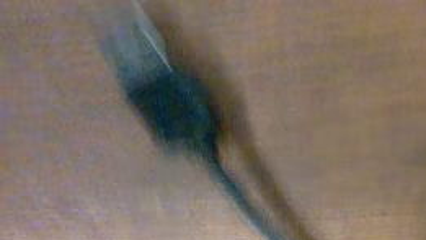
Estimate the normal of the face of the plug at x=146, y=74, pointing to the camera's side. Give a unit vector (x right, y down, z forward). (-0.51, -0.09, -0.86)
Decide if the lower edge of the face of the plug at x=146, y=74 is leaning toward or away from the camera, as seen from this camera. Toward the camera.
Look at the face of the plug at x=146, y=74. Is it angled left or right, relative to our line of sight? Left.
